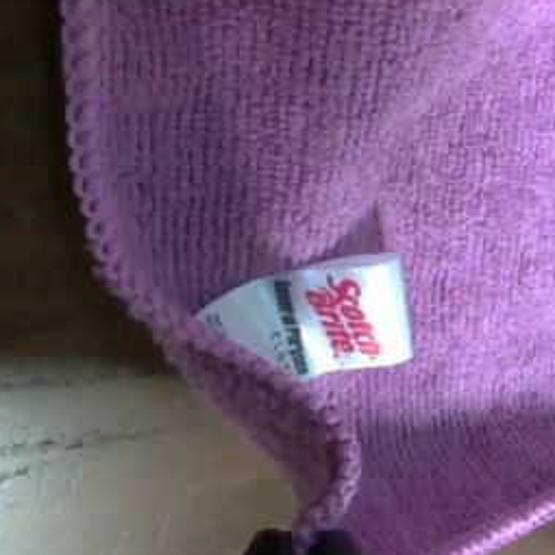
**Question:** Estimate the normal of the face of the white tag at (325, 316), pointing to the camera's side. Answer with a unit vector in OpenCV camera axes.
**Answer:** [0.42, 0.33, -0.85]

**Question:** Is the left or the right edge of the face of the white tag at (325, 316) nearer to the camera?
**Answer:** Left

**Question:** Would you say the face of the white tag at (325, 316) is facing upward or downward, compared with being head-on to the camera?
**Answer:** Down

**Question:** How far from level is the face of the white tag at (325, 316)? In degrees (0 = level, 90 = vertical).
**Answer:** 3°

